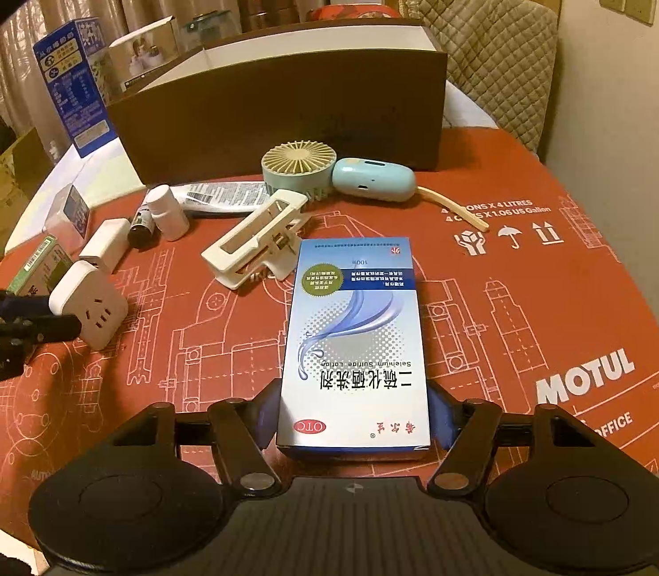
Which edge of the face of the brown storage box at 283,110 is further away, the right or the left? Left.
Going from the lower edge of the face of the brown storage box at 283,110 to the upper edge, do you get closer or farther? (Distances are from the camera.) Closer.
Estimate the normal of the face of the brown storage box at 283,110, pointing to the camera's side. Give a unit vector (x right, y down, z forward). [-0.13, 0.82, -0.56]
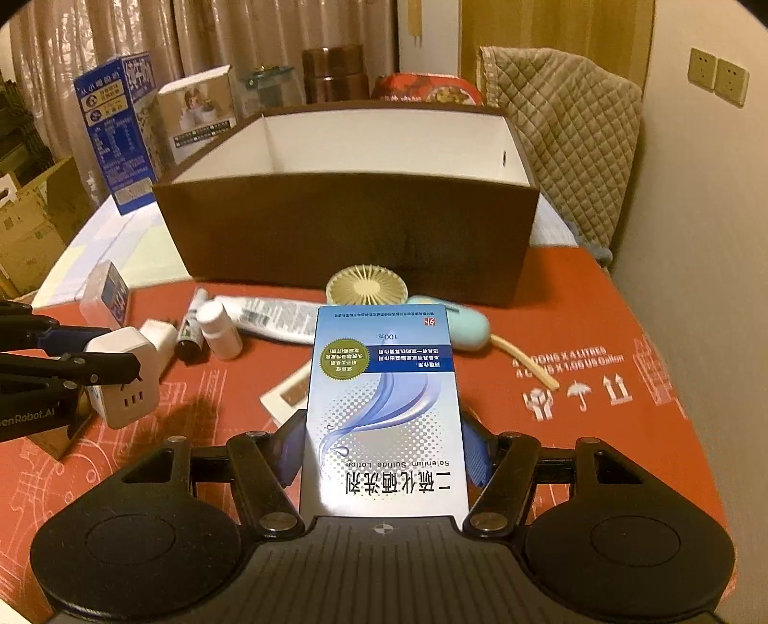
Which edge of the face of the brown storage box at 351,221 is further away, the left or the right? Left.
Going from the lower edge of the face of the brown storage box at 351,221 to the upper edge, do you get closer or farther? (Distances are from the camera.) Closer.
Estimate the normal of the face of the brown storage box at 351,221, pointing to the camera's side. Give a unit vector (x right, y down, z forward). [-0.19, 0.73, -0.66]
